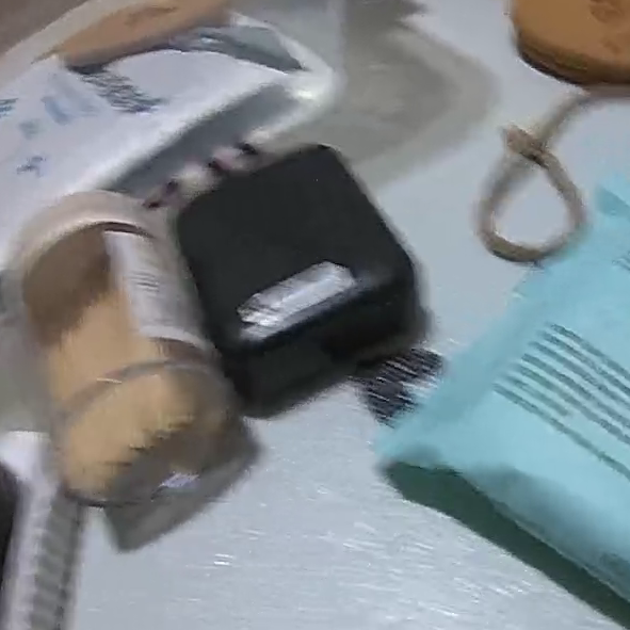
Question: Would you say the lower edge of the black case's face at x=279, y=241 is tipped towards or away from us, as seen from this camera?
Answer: towards us

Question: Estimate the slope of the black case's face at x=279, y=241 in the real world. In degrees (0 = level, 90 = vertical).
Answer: 1 degree

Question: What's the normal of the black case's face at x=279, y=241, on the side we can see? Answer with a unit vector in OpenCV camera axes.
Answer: x=-0.21, y=-0.64, z=-0.74

